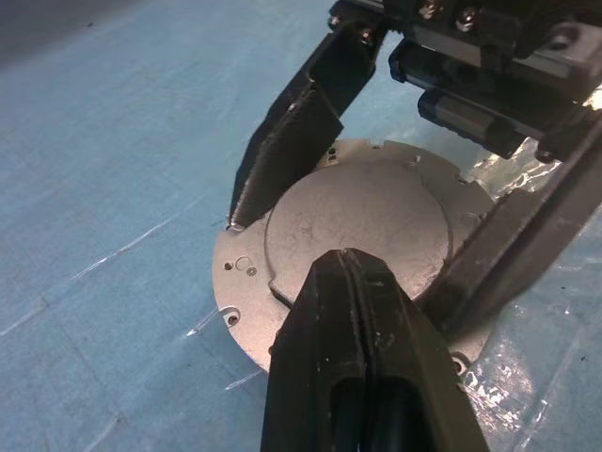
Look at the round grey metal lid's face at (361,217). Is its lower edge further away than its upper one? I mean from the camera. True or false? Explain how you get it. Normal (right, down, forward): [-0.17, -0.54, -0.83]
Result: False.
